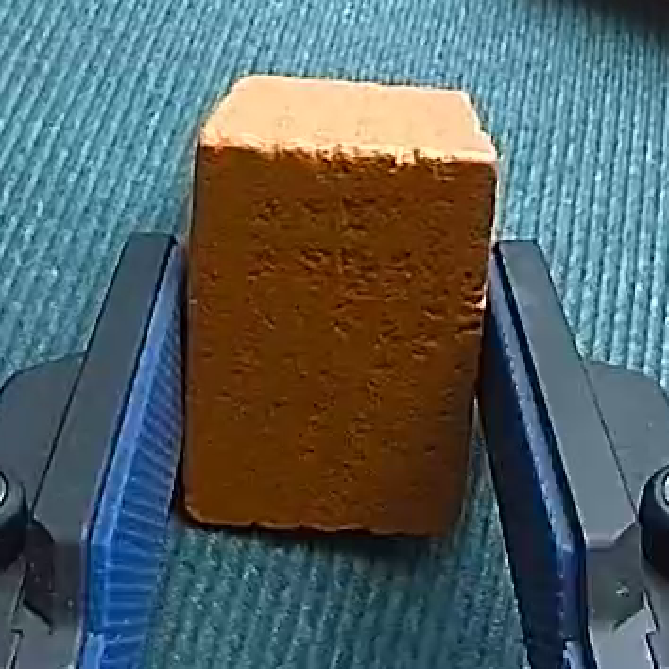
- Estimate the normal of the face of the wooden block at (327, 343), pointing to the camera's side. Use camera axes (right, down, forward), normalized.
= x=0.01, y=0.39, z=-0.92
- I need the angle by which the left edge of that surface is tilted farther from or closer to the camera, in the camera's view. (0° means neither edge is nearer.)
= 1 degree closer.
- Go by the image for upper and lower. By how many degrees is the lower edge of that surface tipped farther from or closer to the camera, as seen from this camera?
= 23 degrees farther.
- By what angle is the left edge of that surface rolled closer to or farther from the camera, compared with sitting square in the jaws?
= 0 degrees.
